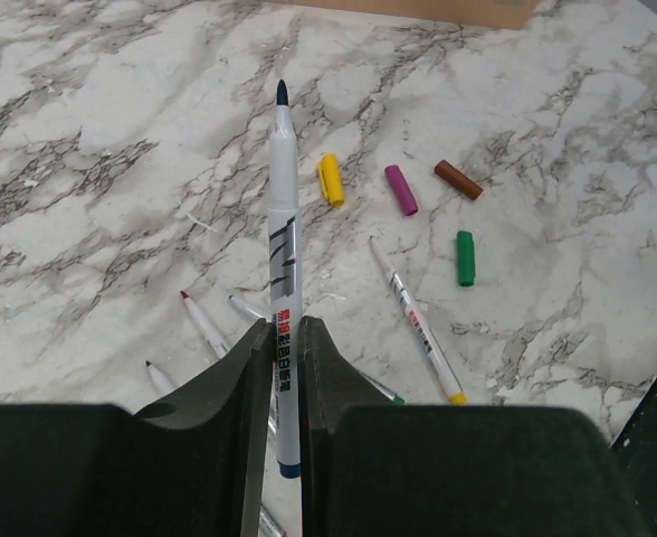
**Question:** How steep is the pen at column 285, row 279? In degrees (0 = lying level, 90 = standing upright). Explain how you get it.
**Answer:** Ends: upper column 282, row 81; lower column 288, row 478
Axis, lower to upper (right, down, forward): [0.00, -0.99, -0.14]
Up: [0.18, -0.40, -0.90]
Result: 32°

